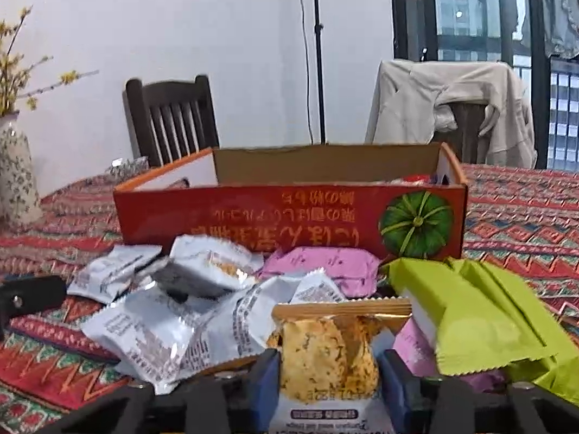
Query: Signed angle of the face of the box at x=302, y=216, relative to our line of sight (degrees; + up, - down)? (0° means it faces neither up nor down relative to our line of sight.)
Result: -22
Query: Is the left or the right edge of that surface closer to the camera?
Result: right
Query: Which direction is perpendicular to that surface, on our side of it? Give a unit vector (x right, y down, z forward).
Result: [-0.27, 0.36, -0.89]
